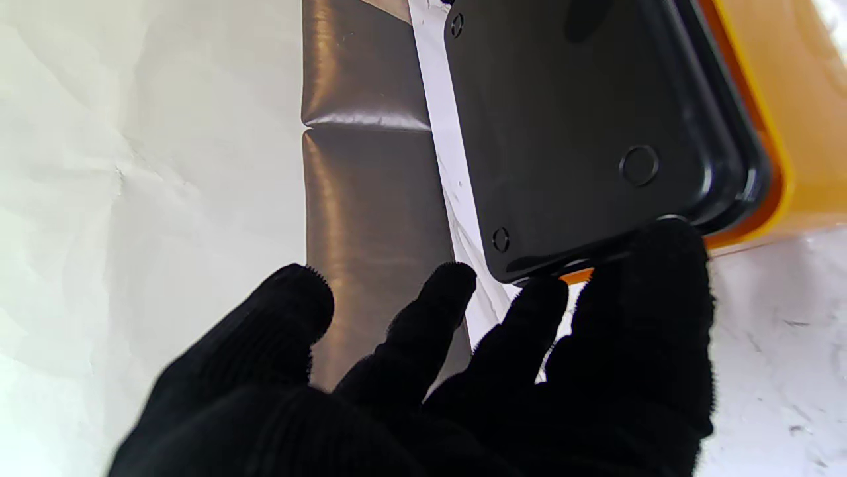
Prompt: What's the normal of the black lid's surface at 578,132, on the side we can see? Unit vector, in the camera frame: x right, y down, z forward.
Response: [-0.89, 0.02, -0.45]

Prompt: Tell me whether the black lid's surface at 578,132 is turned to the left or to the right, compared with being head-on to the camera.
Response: left

